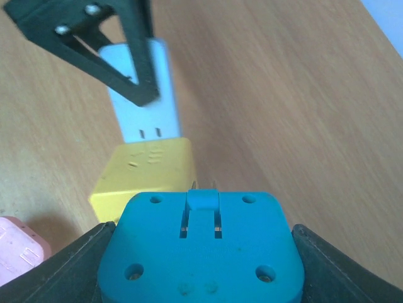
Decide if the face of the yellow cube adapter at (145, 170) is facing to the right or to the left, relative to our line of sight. Left.
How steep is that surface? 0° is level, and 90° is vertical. 46°.
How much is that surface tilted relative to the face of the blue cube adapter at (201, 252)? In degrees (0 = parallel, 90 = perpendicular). 10°.
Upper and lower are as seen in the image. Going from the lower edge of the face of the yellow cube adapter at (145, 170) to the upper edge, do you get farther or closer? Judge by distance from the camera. Farther.
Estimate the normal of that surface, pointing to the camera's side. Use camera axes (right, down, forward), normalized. (-0.13, -0.82, -0.55)
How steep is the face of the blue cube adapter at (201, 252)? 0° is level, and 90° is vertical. 51°.
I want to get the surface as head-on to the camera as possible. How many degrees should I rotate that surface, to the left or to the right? Turn it 1° right.
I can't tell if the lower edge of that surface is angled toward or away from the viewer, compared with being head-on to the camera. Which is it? Toward.
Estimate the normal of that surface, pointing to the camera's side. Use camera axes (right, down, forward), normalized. (-0.01, -0.89, -0.46)
